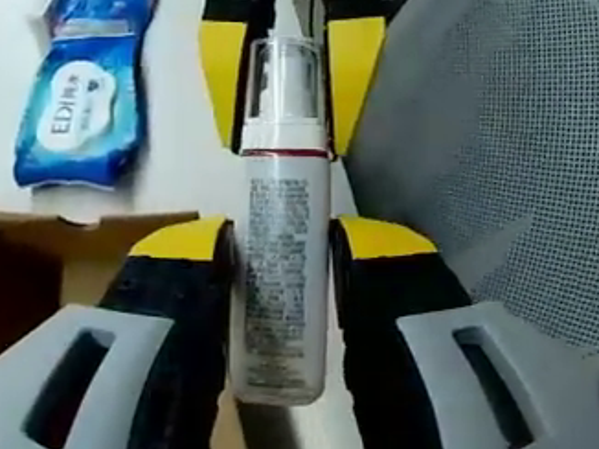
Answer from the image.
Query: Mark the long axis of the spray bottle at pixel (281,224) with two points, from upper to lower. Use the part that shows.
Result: (287,39) and (276,405)
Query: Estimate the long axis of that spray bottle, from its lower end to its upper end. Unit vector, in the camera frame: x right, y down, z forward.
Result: x=0.02, y=-1.00, z=0.07
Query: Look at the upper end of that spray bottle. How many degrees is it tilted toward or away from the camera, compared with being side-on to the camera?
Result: away by 5 deg
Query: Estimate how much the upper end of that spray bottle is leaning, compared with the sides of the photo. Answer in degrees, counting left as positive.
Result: -2
